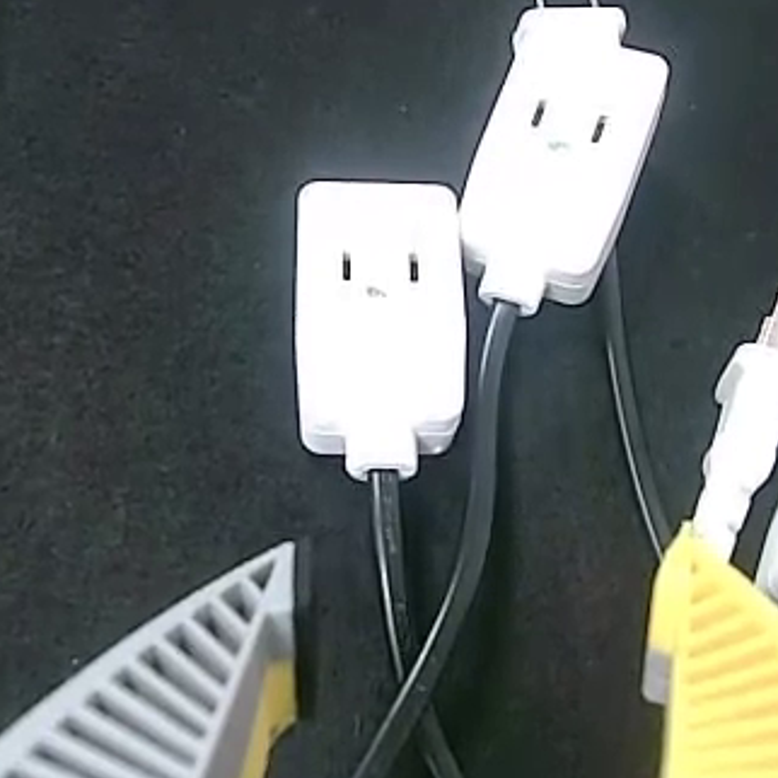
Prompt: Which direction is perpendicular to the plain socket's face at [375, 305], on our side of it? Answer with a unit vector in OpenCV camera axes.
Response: x=0.09, y=-0.42, z=-0.90

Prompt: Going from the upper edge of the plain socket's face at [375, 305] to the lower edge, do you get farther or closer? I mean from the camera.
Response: Closer.

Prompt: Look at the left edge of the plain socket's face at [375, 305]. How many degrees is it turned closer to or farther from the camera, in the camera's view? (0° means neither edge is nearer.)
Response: 5° closer to the camera.

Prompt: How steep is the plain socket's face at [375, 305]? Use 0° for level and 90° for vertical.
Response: 3°.

